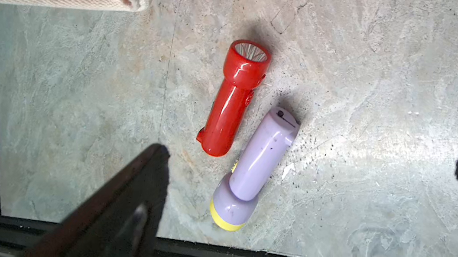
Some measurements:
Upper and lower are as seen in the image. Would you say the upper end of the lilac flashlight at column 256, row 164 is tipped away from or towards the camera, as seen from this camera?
Towards the camera
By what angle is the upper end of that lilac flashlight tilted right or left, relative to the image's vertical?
Right by 30°
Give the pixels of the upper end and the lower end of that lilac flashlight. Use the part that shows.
column 286, row 111 and column 220, row 227
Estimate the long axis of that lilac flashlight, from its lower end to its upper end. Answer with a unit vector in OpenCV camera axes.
(0.42, -0.72, -0.56)
